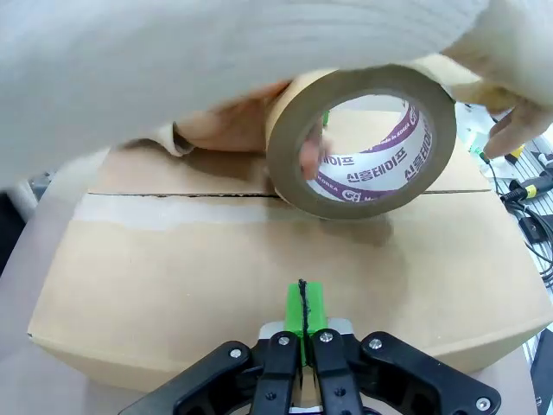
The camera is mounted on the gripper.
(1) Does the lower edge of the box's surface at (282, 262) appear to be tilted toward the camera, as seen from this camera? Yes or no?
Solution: yes
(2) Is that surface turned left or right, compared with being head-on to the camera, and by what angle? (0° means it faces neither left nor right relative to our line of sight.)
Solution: right by 2 degrees
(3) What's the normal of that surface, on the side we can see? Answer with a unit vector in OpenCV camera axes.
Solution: x=0.01, y=-0.69, z=-0.72
